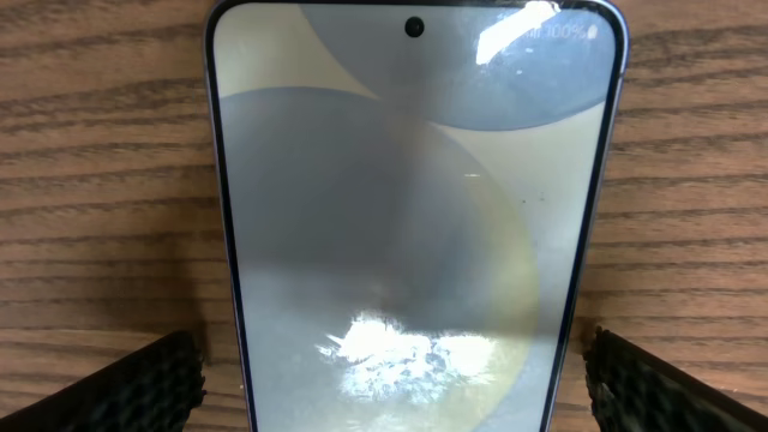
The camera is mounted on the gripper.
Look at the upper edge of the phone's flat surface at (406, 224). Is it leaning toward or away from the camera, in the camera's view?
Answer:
toward the camera
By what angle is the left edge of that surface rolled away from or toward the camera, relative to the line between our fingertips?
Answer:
away from the camera by 1°
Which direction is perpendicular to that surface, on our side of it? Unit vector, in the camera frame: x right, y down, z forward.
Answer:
x=-0.02, y=0.34, z=-0.94
